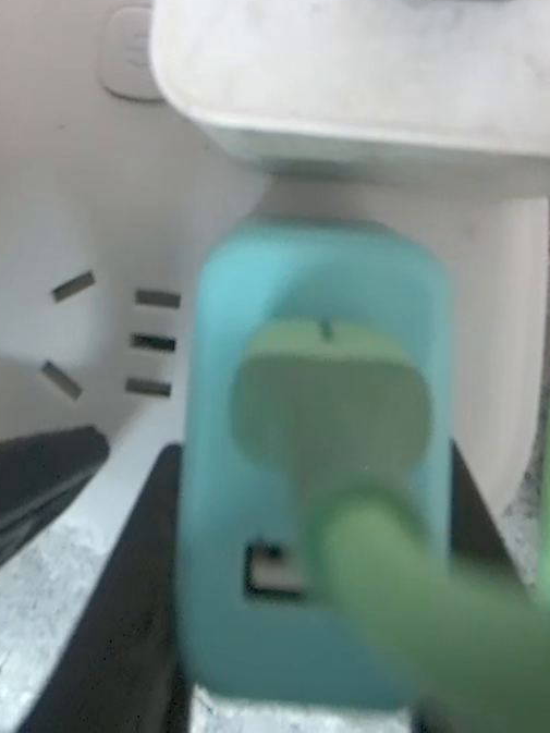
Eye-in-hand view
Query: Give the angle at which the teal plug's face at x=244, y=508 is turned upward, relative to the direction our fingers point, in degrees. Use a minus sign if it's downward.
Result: 36
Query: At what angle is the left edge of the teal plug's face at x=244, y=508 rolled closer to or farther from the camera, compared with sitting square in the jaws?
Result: 4 degrees farther from the camera.
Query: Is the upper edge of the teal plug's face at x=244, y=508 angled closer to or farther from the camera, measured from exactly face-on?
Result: Closer to the camera.
